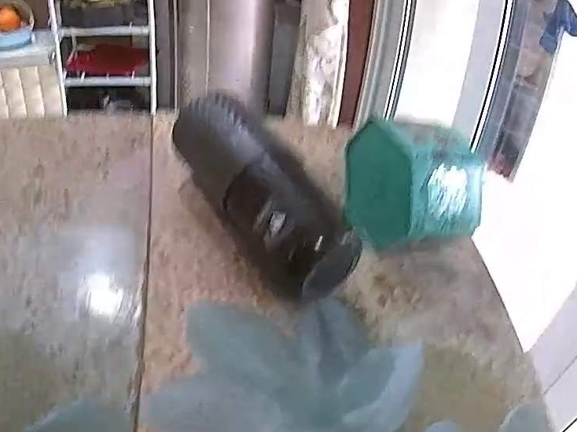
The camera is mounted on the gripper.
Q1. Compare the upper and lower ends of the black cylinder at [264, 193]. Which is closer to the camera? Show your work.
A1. Ends: upper [188, 101]; lower [332, 292]
Axis, lower to upper (right, down, forward): x=-0.53, y=-0.70, z=0.49
Result: Lower

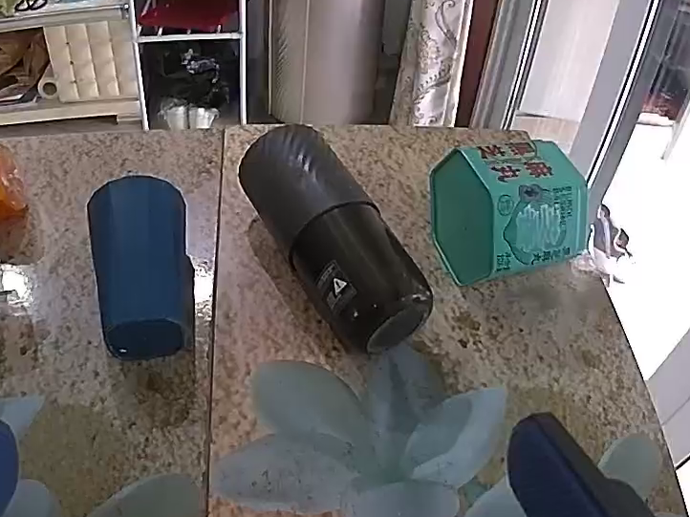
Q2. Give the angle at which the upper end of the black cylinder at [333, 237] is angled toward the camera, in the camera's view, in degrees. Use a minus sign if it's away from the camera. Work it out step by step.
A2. Ends: upper [265, 133]; lower [400, 342]
Axis, lower to upper (right, down, forward): x=-0.48, y=-0.75, z=0.44
Result: -30

